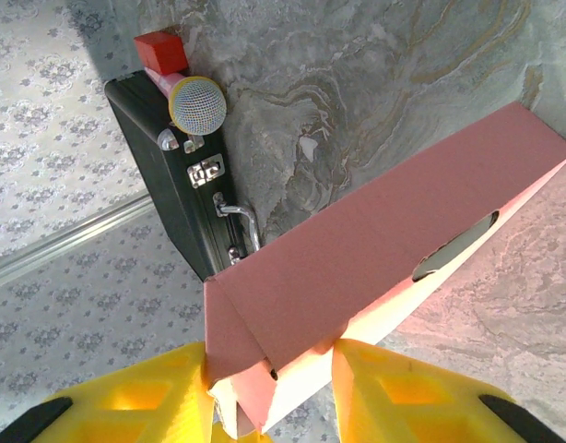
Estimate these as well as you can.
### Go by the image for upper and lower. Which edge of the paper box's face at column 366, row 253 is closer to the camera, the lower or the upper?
lower

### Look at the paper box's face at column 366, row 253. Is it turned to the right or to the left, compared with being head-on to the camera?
right

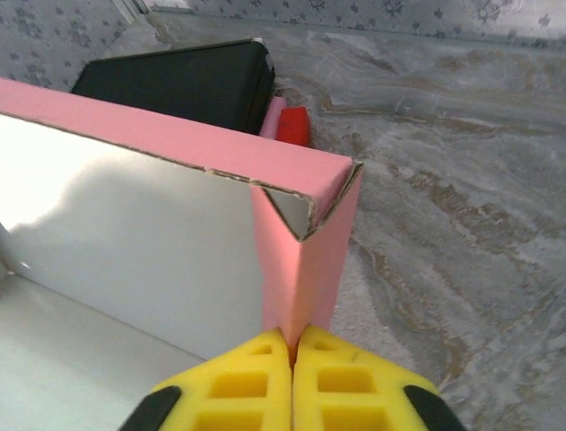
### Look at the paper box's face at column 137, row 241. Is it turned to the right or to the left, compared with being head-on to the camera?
left

